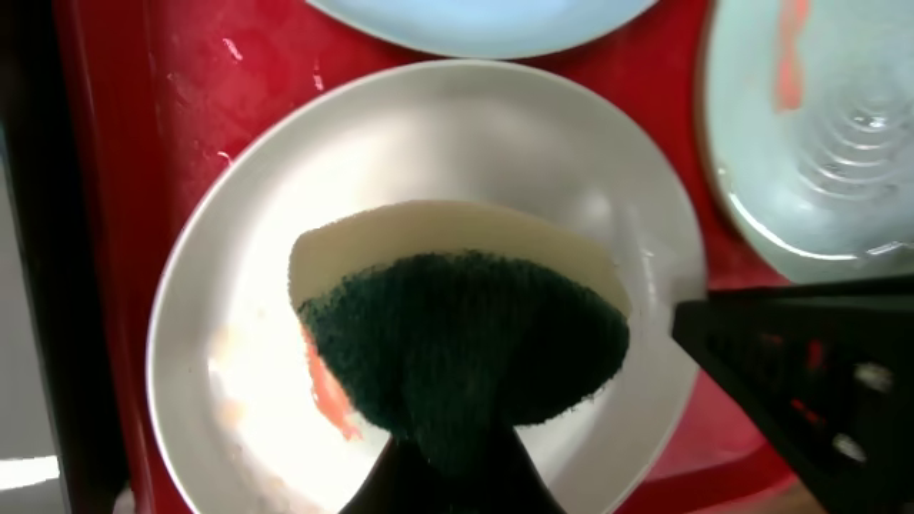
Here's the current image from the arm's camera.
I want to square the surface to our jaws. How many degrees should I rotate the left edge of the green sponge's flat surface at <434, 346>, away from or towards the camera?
turn it away from the camera by 7 degrees
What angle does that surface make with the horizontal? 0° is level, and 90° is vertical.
9 degrees
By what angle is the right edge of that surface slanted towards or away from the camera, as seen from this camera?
away from the camera by 5 degrees
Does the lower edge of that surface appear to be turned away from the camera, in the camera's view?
yes
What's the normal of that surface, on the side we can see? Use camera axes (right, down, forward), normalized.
[0.12, 0.16, -0.98]
